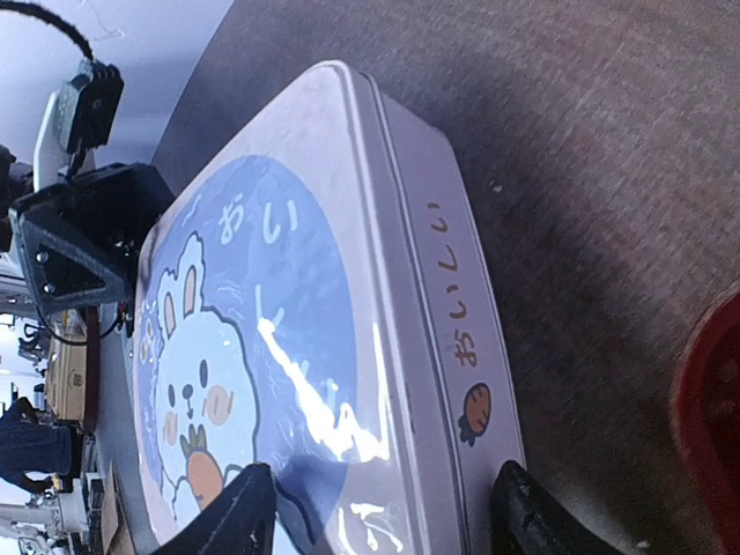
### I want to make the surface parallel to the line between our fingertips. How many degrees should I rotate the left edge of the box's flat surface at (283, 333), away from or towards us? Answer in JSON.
{"turn": "towards", "degrees": 38}

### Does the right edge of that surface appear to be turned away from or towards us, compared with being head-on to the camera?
Towards

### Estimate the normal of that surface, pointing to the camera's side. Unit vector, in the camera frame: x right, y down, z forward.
x=-0.64, y=-0.17, z=-0.75

